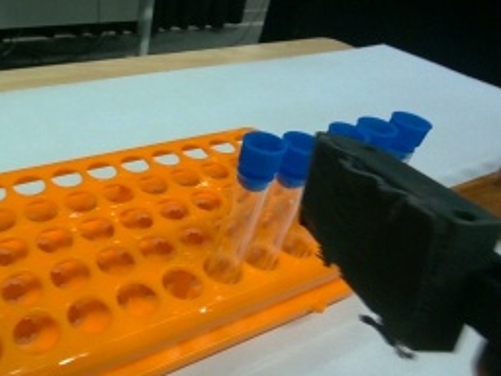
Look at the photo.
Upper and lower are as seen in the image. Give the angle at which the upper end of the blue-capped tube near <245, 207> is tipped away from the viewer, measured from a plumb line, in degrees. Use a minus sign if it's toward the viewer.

-6

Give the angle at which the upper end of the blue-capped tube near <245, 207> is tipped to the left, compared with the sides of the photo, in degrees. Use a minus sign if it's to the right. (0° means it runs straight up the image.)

-18

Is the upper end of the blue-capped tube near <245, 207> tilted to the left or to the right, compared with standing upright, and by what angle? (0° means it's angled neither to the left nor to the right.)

0 degrees

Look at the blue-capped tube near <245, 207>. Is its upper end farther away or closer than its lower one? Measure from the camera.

closer

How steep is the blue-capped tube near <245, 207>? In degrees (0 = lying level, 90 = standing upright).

84 degrees

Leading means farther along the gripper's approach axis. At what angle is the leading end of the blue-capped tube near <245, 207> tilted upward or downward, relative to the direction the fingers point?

down by 71 degrees

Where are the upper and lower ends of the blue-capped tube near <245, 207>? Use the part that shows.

<269, 133> and <220, 281>

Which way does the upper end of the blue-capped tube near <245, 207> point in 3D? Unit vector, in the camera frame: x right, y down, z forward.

[0.23, -0.72, -0.65]

